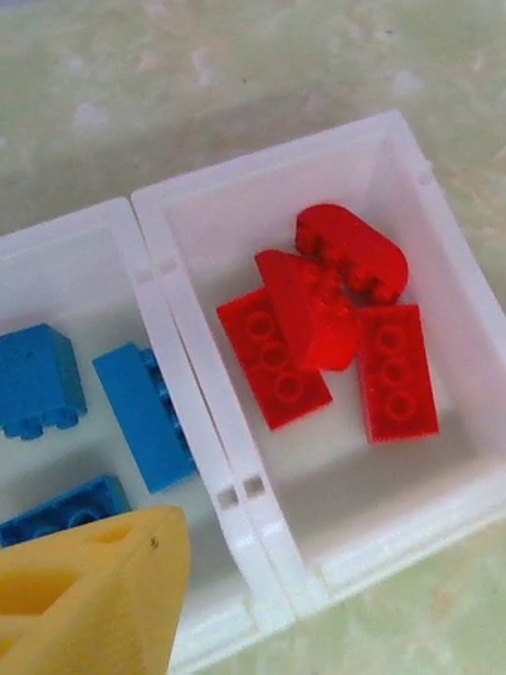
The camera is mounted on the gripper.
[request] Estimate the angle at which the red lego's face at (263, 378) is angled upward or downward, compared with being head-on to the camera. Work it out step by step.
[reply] Normal (right, down, forward): [-0.04, -0.22, -0.97]
Result: 9 degrees up
